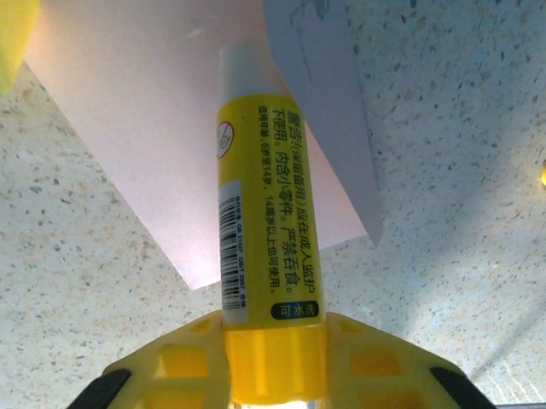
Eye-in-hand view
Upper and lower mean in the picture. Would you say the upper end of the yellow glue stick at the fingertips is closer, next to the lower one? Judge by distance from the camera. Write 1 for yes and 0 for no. 0
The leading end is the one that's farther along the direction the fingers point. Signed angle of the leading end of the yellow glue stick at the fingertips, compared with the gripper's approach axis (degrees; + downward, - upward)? -53
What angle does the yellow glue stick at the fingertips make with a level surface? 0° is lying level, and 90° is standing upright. 47 degrees
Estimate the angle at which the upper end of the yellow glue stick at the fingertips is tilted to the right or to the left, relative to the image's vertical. 3 degrees left
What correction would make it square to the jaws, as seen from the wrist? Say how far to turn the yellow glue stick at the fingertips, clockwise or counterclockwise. turn it 4 degrees CW
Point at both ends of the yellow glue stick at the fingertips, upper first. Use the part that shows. (255, 38) and (277, 405)
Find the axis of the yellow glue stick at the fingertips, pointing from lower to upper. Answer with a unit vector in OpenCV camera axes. [-0.06, -0.98, 0.20]
